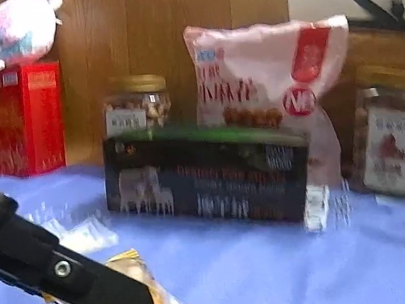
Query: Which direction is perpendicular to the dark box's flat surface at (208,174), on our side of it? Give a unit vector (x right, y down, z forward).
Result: x=-0.27, y=0.11, z=-0.96
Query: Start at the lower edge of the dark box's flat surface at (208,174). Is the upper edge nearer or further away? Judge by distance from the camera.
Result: Nearer.
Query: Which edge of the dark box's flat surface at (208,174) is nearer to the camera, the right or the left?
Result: Right.
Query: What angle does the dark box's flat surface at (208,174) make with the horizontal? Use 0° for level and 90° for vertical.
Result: 86°.
